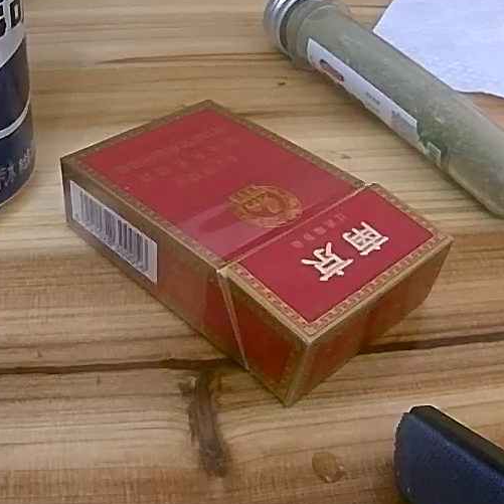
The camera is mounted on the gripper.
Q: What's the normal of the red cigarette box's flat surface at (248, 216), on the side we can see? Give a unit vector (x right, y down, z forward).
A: [0.07, -0.77, -0.63]
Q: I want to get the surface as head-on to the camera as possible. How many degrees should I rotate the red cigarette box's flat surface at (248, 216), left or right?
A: Turn it left by 6 degrees.
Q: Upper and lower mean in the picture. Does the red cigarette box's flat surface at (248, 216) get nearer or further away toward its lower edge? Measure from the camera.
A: Nearer.
